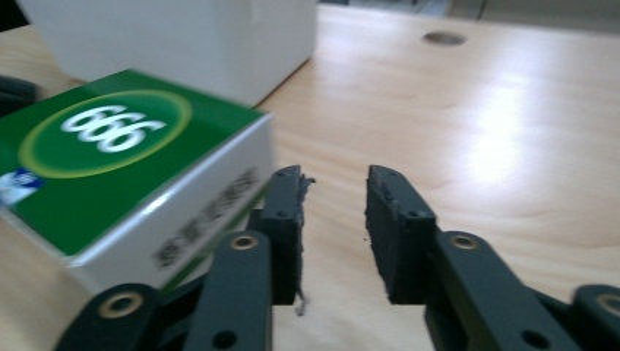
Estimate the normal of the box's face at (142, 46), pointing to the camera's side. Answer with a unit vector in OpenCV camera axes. x=-0.40, y=0.65, z=-0.64
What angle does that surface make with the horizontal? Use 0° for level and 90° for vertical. 87°
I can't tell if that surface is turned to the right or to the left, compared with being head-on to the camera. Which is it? to the left
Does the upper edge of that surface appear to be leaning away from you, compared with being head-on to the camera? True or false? false
